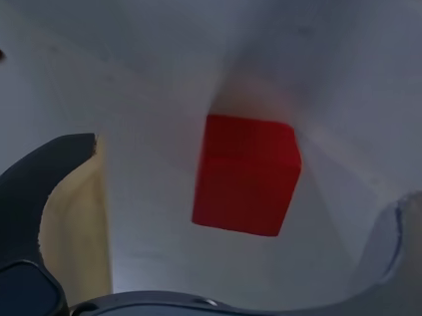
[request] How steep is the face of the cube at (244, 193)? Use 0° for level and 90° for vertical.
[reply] 3°
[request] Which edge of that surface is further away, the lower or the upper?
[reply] the lower edge
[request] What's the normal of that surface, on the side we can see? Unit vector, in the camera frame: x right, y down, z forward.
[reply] (0.01, 0.46, -0.89)
